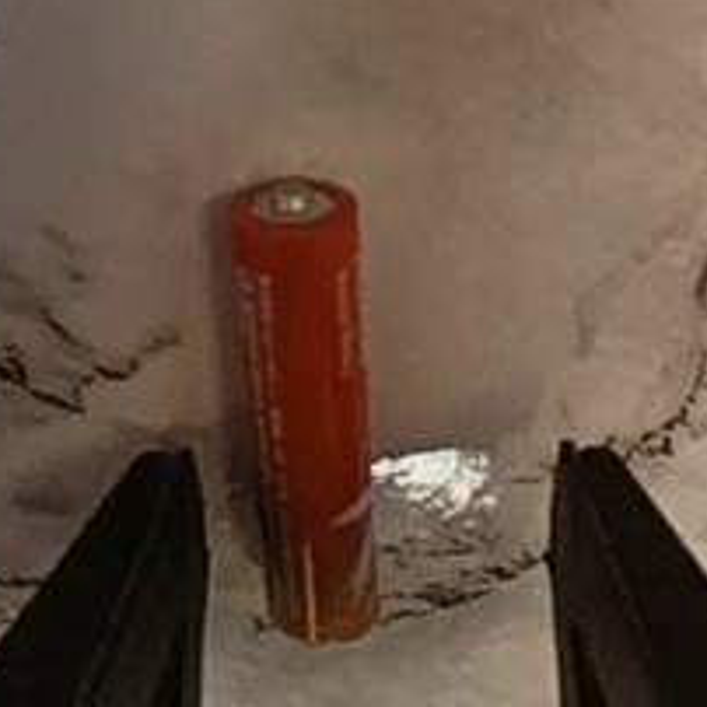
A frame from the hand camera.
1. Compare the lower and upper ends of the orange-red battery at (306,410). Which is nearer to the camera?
the upper end
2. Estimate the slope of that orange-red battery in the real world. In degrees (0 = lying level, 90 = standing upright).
1°
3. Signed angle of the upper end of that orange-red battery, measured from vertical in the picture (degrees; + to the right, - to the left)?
-3
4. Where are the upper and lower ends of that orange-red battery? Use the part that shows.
(294,179) and (320,642)
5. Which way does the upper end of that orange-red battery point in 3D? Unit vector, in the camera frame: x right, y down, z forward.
x=-0.03, y=-0.85, z=-0.53
